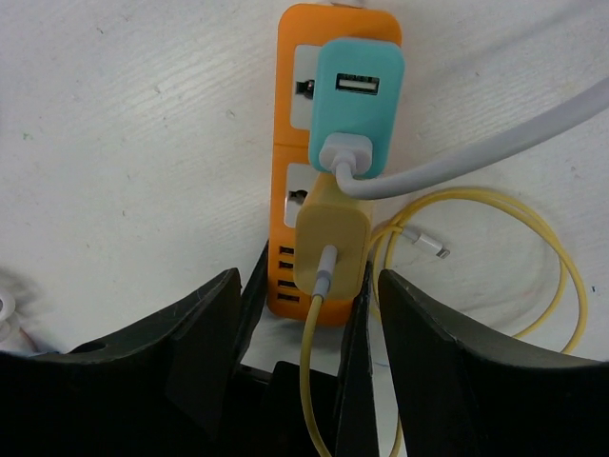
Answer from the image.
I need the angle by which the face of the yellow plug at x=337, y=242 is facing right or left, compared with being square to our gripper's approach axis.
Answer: 8 deg left
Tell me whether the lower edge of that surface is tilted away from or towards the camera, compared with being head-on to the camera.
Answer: away from the camera
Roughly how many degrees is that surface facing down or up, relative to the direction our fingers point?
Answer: 21 deg up
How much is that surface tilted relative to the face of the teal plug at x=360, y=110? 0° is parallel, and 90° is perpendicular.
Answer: 2 deg
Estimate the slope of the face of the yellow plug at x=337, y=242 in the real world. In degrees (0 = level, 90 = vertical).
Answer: 1 deg
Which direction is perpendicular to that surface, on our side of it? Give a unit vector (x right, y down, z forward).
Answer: [-0.15, 0.47, -0.87]
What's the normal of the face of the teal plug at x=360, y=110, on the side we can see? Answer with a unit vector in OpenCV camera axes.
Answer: [-0.18, 0.45, -0.87]
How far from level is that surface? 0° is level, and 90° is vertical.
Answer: 1 deg
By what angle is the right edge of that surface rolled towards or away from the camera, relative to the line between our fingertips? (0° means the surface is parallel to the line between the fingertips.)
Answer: 9 deg towards the camera
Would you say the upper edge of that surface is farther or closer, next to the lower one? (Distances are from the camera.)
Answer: closer
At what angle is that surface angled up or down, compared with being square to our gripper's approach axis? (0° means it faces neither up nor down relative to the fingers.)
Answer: 22 deg up
